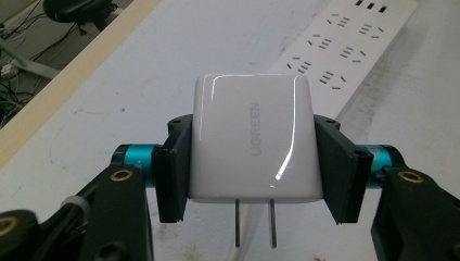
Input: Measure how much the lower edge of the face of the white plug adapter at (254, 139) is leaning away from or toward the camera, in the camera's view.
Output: 19 deg toward the camera
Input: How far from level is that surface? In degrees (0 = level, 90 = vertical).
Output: 11 deg
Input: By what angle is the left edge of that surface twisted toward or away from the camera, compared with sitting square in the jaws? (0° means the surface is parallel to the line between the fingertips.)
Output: 4 deg away from the camera
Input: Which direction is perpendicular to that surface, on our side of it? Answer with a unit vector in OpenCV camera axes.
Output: x=-0.06, y=-0.36, z=-0.93
